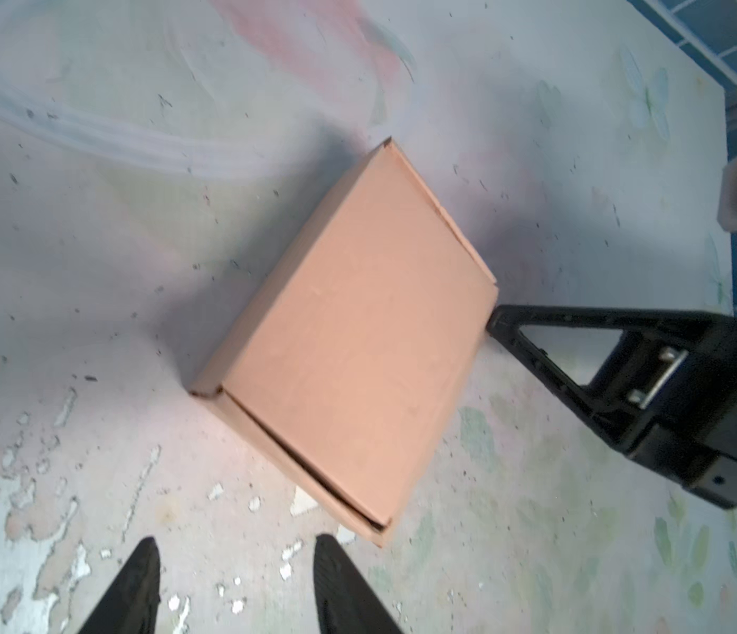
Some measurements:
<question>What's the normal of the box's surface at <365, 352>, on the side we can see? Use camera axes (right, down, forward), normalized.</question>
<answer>x=0.67, y=-0.12, z=-0.73</answer>
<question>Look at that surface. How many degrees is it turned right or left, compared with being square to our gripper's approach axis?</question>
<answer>24° right</answer>
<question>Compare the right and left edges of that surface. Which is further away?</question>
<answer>The right edge</answer>
